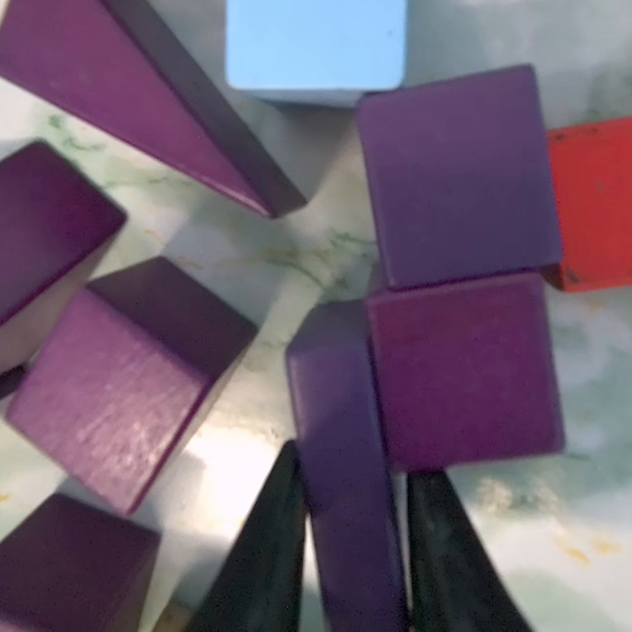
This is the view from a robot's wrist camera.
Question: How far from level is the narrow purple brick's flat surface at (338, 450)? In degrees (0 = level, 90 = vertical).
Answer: 1 degree.

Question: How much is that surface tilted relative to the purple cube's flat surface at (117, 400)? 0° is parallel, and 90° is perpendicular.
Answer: 4 degrees.

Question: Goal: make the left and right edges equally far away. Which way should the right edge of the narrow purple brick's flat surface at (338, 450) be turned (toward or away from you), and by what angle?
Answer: Turn it away from me by 6 degrees.

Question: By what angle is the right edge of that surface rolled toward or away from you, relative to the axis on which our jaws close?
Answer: Toward me by 4 degrees.

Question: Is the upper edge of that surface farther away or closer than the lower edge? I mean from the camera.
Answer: Closer.

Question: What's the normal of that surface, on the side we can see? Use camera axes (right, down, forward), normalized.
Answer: [-0.14, 0.27, -0.95]

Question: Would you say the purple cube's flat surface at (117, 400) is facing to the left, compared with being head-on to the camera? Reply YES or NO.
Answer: YES

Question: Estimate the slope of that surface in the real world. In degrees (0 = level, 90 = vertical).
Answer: 3 degrees.

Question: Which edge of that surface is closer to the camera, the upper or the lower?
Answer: The upper edge.

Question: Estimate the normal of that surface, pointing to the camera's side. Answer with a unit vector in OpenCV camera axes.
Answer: [-0.08, 0.25, -0.97]

